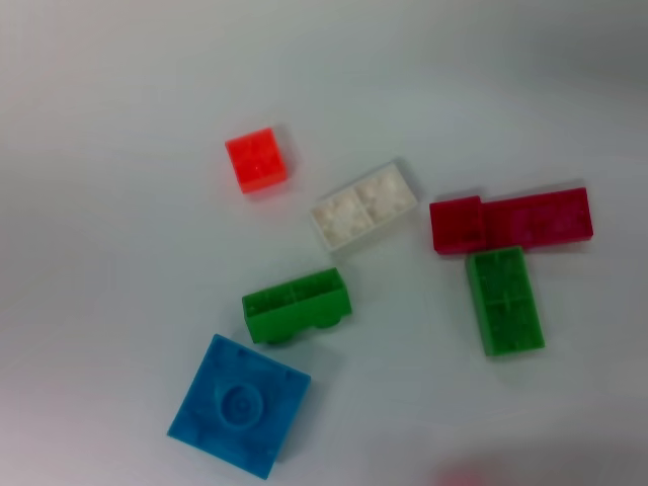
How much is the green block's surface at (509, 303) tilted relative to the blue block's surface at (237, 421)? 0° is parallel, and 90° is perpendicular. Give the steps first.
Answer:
Normal (right, down, forward): (-0.04, -0.20, -0.98)
Other normal: (0.05, -0.19, -0.98)
Result: 5 deg
